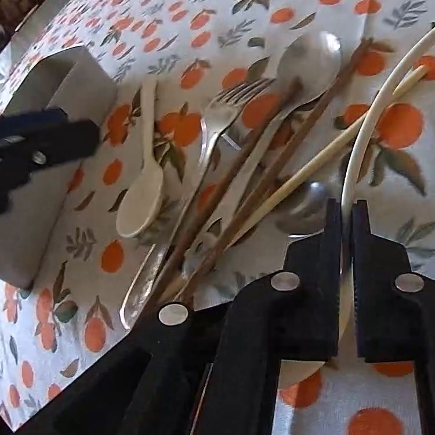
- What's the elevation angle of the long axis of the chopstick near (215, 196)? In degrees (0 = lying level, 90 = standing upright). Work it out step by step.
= Ends: upper (296, 79); lower (141, 316)
Axis, lower to upper (right, down, forward): (0.55, -0.83, 0.10)
Up: (-0.50, -0.40, -0.77)
Result: 1 degree
